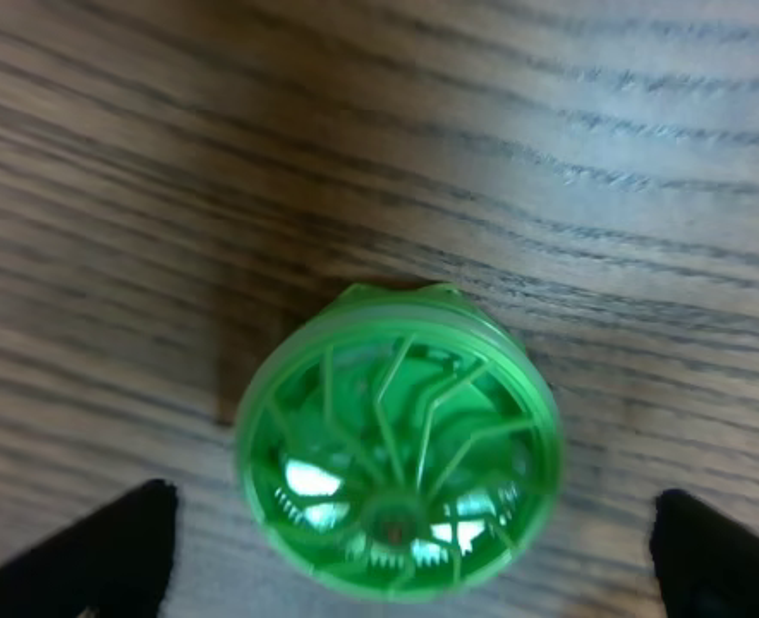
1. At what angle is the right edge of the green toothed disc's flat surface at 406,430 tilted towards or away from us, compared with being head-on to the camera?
2° towards us
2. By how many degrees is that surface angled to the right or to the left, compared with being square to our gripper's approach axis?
0°
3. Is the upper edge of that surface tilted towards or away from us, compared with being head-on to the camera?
towards us
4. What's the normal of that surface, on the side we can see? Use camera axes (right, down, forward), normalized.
x=-0.07, y=0.29, z=-0.95
